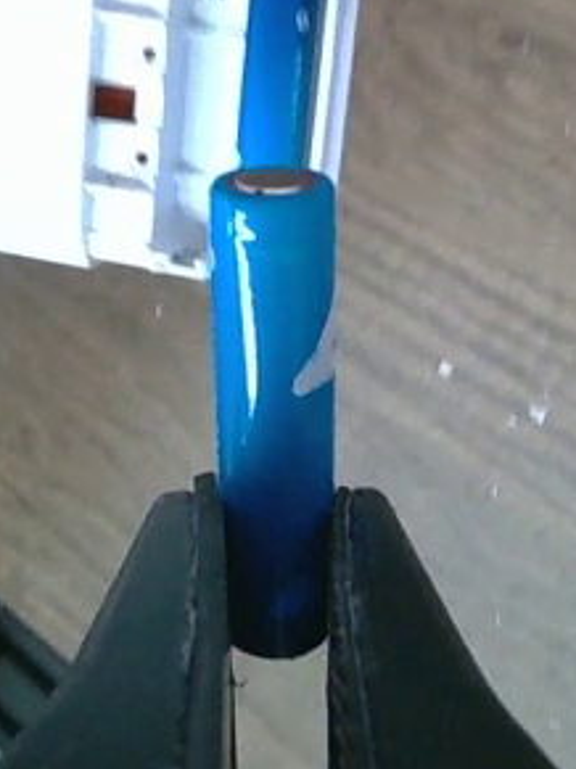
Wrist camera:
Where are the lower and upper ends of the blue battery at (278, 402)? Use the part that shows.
(283, 656) and (274, 169)
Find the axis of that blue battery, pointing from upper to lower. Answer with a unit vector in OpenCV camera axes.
(0.02, 0.91, 0.42)
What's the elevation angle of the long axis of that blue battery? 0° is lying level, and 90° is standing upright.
9 degrees
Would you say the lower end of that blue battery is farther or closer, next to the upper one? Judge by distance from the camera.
farther
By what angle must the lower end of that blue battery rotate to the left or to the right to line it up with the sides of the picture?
turn it 1 degree left
